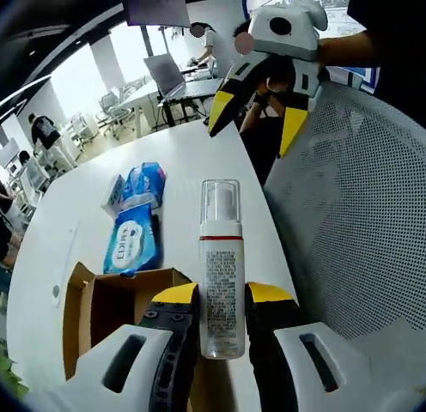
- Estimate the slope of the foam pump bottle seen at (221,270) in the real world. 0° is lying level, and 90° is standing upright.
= 17°
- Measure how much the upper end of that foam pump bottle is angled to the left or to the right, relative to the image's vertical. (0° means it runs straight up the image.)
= 0°
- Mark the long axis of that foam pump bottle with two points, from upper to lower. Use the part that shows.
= (221,178) and (221,360)
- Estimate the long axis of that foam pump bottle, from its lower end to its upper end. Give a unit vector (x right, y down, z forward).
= x=0.02, y=-0.93, z=0.37
